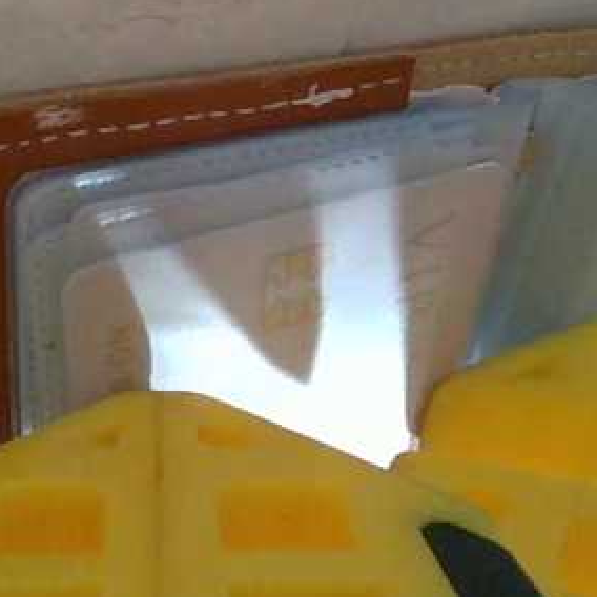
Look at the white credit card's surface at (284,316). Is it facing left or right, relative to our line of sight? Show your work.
Normal (right, down, forward): [0.53, 0.57, -0.63]
Result: right
